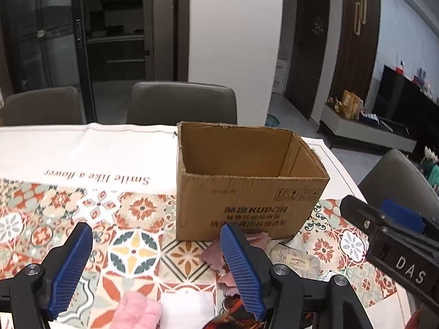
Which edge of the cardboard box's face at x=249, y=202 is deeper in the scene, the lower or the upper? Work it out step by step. Normal (right, down, forward): [0.14, 0.61, -0.78]
Result: lower
